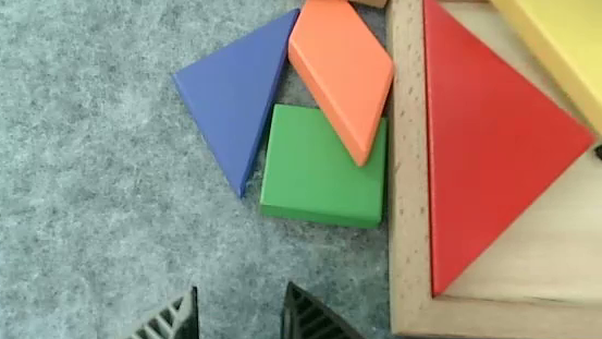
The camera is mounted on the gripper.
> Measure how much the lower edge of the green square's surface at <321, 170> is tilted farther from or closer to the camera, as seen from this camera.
closer by 24°
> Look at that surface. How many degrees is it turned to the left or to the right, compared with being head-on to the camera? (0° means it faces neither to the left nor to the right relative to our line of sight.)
right by 9°
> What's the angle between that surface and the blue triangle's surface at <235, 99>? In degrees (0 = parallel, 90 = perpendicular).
5°
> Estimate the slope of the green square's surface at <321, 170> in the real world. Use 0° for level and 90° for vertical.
5°
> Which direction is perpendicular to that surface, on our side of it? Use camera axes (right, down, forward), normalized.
[0.11, -0.40, -0.91]
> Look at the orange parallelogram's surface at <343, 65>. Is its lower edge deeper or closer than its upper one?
closer
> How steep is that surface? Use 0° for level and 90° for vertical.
8°
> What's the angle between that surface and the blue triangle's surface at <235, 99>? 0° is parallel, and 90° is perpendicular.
8°
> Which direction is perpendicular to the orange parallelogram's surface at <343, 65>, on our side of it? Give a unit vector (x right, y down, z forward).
[0.03, -0.46, -0.89]
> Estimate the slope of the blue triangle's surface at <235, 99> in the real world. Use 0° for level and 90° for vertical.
0°
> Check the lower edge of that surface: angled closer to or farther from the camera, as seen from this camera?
closer
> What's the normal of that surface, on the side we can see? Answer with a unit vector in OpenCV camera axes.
[0.07, -0.33, -0.94]
